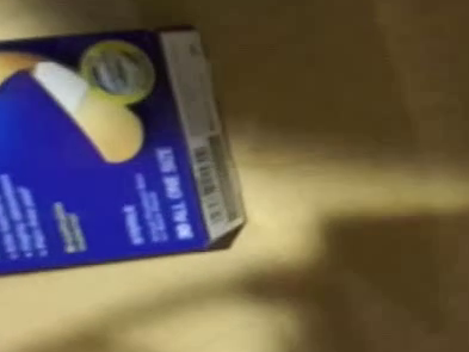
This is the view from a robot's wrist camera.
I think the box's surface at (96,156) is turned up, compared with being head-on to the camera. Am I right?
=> No.
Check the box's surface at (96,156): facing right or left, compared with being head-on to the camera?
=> Left.
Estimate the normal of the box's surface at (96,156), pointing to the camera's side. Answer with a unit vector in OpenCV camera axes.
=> [-0.32, 0.19, -0.93]
